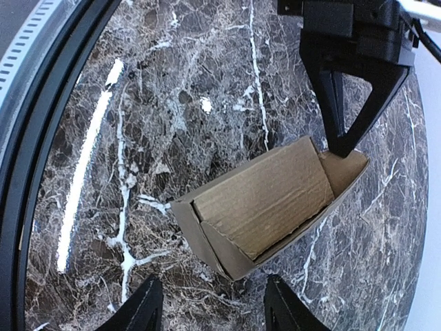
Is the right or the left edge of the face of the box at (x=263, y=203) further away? Right
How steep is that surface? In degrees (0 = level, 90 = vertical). 6 degrees
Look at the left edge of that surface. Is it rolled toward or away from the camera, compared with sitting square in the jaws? Toward
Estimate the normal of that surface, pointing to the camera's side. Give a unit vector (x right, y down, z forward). [0.24, -0.23, -0.94]
